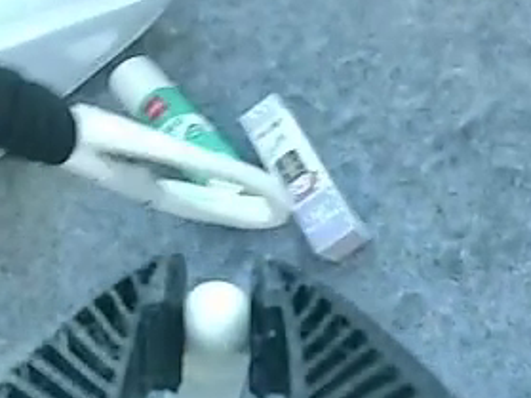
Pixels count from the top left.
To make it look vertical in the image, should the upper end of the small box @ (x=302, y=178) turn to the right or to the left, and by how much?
turn it right by 30°

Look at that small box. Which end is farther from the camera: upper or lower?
upper

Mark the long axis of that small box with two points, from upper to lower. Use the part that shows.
(x=258, y=102) and (x=347, y=255)

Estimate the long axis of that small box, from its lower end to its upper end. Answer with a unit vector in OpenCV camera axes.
(-0.42, -0.78, 0.47)

